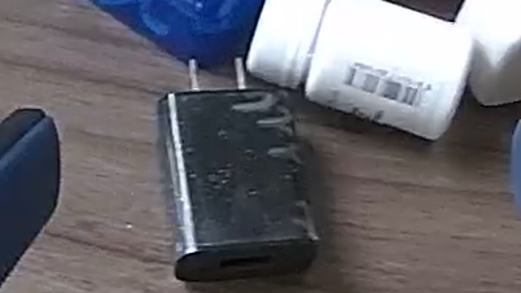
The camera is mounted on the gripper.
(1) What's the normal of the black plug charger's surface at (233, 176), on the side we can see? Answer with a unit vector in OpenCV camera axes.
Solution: x=0.13, y=-0.46, z=-0.88
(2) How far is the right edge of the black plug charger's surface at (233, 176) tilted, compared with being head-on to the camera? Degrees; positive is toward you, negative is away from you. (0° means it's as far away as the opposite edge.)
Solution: -7
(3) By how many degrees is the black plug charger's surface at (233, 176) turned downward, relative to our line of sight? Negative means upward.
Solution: -26
